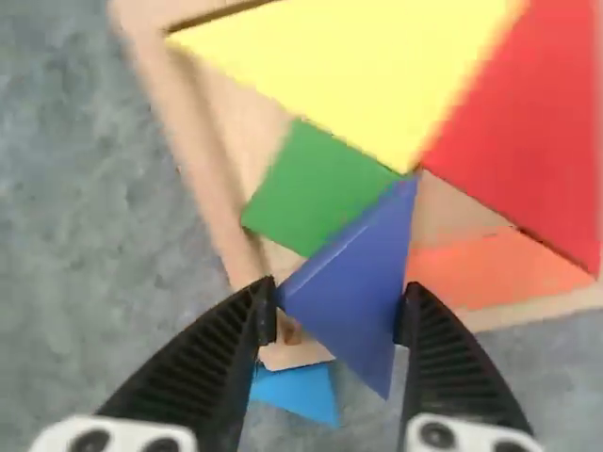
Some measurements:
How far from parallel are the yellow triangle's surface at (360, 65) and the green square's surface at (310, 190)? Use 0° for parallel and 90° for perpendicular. 1 degree
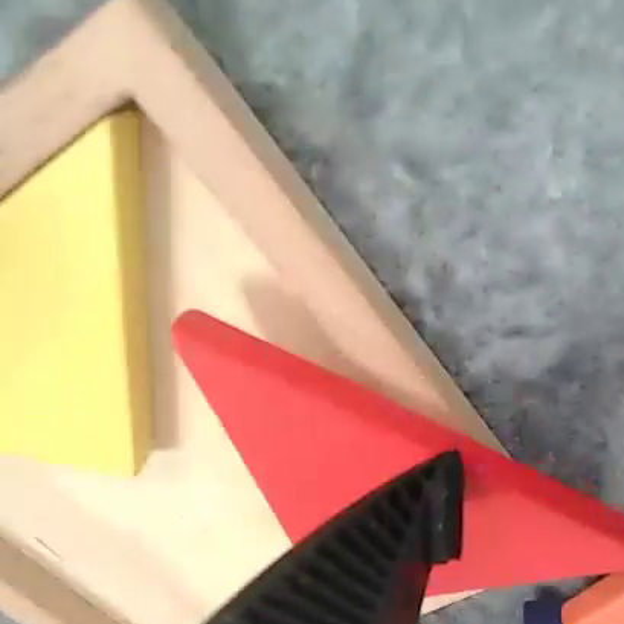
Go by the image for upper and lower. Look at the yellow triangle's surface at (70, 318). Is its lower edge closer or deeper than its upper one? deeper
